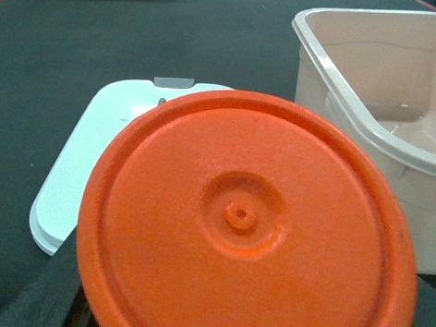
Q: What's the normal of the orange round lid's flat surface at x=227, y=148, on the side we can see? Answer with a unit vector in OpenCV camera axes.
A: (0.12, -0.09, -0.99)
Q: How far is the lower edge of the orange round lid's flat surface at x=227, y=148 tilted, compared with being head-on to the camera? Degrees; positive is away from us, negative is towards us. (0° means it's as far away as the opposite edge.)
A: -7
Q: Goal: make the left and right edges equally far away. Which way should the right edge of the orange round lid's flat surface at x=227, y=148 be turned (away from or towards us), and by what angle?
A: Turn it towards us by 9°
